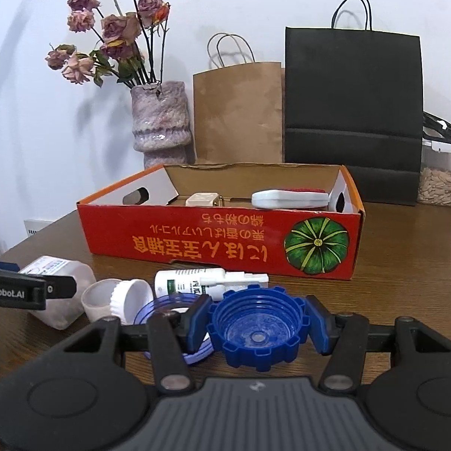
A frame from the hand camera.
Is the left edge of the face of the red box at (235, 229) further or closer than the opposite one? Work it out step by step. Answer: Normal (right, down, forward): x=-0.30, y=0.43, z=-0.85
Result: Further
